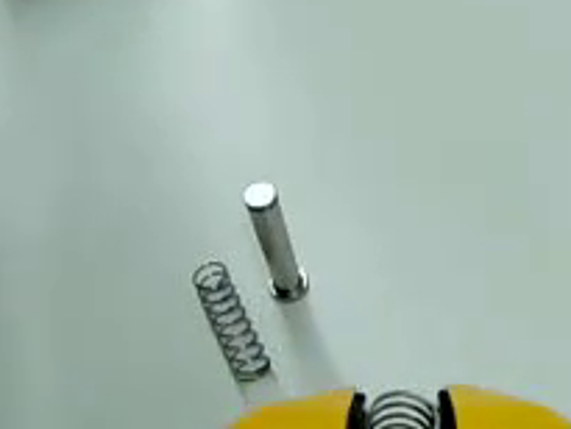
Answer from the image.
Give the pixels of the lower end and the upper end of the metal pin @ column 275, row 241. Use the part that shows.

column 294, row 299 and column 257, row 182

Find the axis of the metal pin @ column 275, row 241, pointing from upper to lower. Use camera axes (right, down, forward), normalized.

(0.17, 0.64, 0.75)

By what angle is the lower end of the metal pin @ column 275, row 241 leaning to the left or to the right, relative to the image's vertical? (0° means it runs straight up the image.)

to the right by 17 deg

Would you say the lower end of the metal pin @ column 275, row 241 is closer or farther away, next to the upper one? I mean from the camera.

farther away

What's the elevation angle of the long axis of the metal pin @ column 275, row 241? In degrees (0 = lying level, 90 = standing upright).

90 deg

